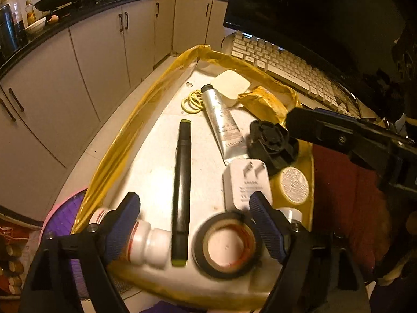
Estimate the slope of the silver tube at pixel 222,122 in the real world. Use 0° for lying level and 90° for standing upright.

11°

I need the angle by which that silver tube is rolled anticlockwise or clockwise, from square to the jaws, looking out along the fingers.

23° anticlockwise

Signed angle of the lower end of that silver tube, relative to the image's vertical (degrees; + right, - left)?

24

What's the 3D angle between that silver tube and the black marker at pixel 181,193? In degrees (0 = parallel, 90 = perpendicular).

24°

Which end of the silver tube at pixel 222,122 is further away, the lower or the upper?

upper

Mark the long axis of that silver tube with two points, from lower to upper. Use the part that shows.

239,161 and 204,85

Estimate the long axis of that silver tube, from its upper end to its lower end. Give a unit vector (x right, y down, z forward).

x=0.35, y=0.91, z=-0.21

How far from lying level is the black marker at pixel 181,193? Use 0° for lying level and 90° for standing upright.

2°

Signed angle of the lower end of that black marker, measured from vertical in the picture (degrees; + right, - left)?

-2

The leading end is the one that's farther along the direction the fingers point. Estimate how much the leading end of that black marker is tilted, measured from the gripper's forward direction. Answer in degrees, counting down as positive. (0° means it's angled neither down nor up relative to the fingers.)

-45

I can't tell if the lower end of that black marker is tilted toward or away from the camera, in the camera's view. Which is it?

toward

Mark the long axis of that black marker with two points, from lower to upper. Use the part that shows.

179,266 and 185,119

